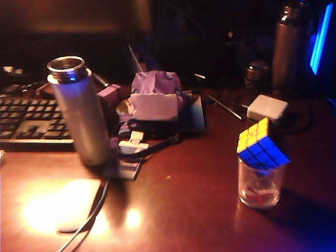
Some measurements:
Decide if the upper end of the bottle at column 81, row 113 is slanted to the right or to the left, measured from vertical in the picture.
to the left

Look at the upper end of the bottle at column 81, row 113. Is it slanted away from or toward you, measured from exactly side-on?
toward me

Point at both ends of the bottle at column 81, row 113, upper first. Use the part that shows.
column 61, row 57 and column 100, row 164

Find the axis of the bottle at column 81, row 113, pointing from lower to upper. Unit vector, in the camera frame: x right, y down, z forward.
x=-0.11, y=-0.82, z=-0.56

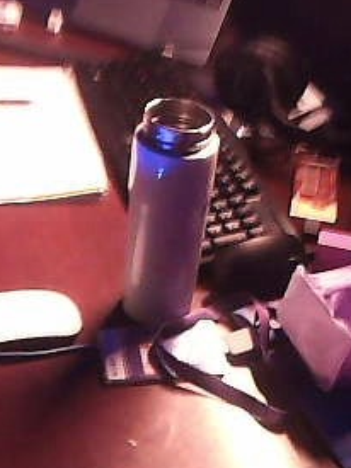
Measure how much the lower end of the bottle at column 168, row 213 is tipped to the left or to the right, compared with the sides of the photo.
6 degrees to the left

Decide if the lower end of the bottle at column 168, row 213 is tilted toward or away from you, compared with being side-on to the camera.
away from me

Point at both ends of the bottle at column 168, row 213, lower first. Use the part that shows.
column 155, row 326 and column 181, row 98

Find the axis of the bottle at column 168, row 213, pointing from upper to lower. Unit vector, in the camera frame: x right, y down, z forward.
x=-0.10, y=0.82, z=0.56

